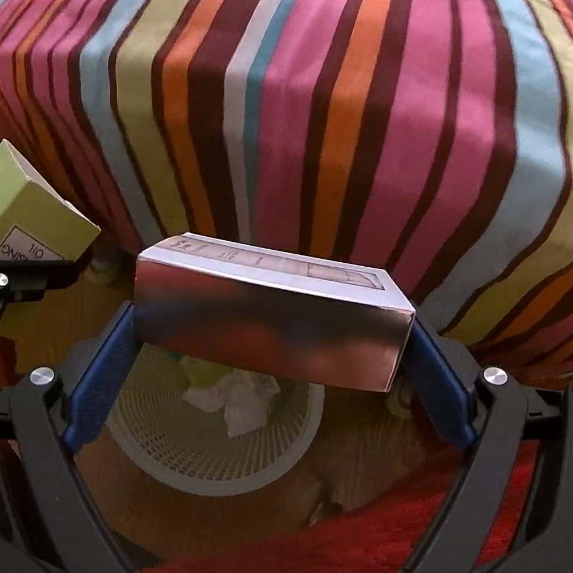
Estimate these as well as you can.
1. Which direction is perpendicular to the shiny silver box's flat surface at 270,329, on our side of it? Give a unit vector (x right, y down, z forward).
(-0.06, 0.28, -0.96)
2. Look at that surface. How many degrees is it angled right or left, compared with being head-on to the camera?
6 degrees left
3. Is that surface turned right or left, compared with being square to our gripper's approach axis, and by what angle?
6 degrees left
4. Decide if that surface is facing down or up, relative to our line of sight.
down
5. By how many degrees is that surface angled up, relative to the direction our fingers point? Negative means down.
11
